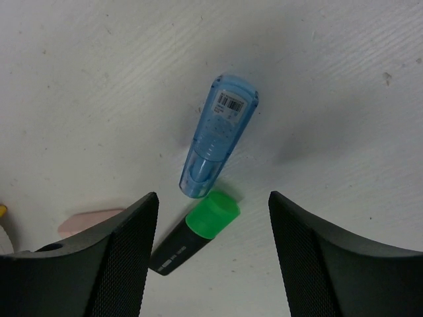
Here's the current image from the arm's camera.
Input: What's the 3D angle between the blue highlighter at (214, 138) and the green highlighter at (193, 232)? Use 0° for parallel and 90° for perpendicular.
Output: 14°
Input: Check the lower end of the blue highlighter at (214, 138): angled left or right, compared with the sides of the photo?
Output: left
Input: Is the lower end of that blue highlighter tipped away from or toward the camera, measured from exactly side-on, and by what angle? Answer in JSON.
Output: {"direction": "away", "degrees": 31}
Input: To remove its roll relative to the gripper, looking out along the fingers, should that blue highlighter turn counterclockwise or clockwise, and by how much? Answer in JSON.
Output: {"turn": "counterclockwise", "degrees": 21}
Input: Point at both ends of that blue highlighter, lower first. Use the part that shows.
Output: (190, 196) and (240, 78)
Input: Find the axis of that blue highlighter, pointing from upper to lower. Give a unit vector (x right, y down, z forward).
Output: x=-0.34, y=0.76, z=0.55
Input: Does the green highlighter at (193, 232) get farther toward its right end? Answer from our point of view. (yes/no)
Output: no
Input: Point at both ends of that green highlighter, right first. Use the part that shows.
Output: (230, 196) and (153, 272)
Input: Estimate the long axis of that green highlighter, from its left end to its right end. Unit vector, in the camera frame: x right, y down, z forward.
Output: x=0.56, y=-0.66, z=-0.51
